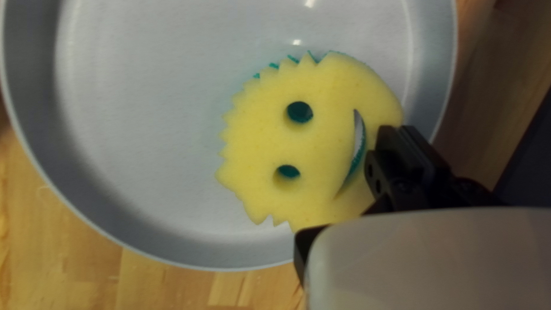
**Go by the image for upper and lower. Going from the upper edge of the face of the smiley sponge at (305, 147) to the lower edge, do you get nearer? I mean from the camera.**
no

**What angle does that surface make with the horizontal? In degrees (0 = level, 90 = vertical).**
15°

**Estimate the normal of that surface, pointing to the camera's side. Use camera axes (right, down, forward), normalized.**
x=-0.02, y=0.27, z=-0.96

